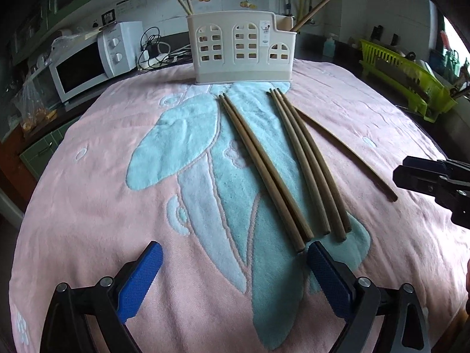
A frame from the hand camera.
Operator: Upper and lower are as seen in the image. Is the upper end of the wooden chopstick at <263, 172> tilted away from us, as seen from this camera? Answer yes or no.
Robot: Yes
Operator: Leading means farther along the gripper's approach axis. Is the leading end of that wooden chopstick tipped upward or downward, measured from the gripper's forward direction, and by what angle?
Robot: Upward by 38°
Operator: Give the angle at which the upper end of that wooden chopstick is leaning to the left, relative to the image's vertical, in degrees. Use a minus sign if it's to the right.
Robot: 27
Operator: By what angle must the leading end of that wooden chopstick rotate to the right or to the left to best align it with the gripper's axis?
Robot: Turn it to the right by 20°
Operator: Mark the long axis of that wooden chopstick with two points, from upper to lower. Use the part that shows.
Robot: <220, 95> and <301, 251>
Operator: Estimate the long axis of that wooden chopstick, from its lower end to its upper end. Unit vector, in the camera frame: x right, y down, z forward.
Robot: (-0.27, -0.72, 0.64)
